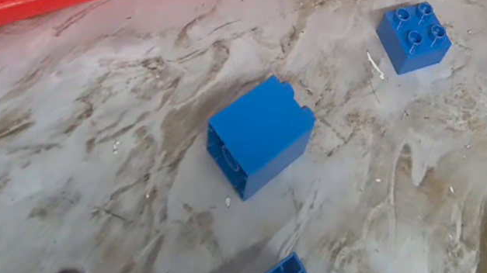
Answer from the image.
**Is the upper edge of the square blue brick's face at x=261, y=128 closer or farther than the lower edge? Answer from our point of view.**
farther

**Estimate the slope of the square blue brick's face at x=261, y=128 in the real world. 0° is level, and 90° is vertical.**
1 deg

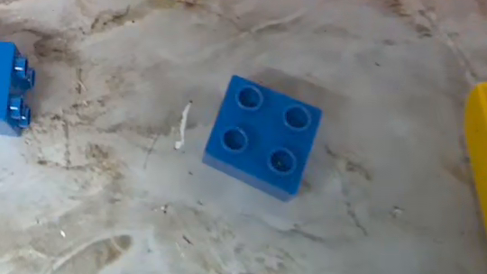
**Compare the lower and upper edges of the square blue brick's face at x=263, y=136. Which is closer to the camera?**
lower

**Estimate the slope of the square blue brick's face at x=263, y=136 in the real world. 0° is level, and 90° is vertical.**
4 deg

